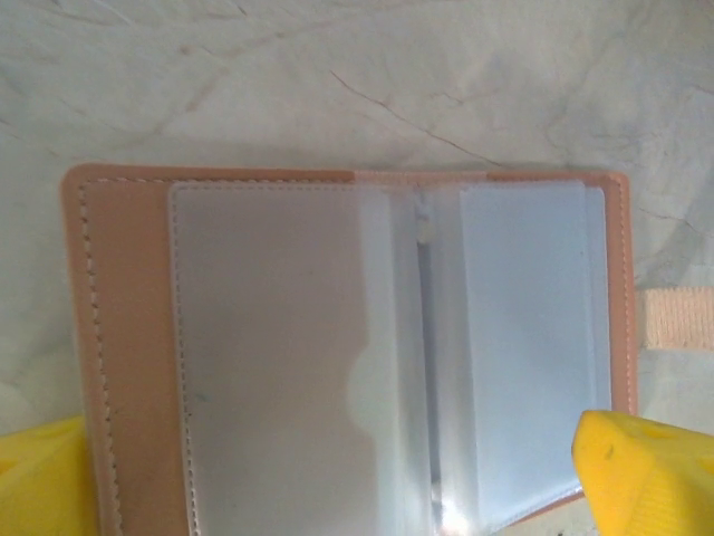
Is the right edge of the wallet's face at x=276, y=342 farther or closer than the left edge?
Farther
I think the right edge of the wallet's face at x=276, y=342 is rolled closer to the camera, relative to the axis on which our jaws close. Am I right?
No
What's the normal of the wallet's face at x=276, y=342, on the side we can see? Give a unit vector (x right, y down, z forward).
[0.37, 0.03, -0.93]
